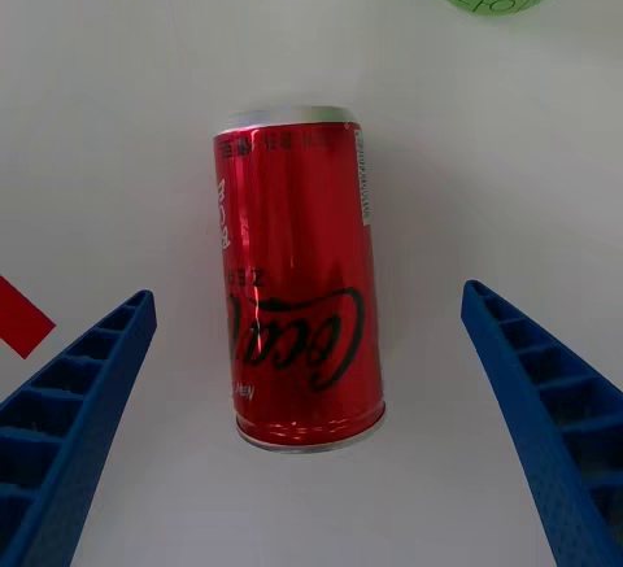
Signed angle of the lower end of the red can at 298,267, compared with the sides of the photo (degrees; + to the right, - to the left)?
5

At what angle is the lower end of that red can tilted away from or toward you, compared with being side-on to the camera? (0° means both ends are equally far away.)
9° away from me

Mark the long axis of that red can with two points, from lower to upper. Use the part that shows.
315,449 and 283,107

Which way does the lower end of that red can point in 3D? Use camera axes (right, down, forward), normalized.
[0.10, 0.98, 0.18]

